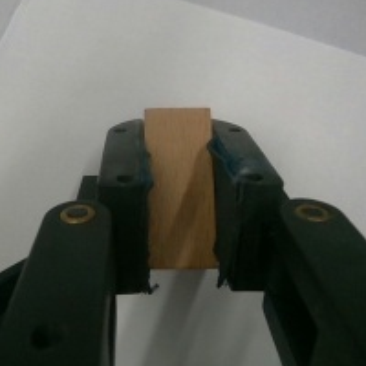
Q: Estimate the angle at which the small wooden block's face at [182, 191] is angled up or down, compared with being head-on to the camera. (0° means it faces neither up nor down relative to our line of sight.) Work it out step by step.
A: Normal (right, down, forward): [0.03, 0.00, -1.00]
Result: 1° down
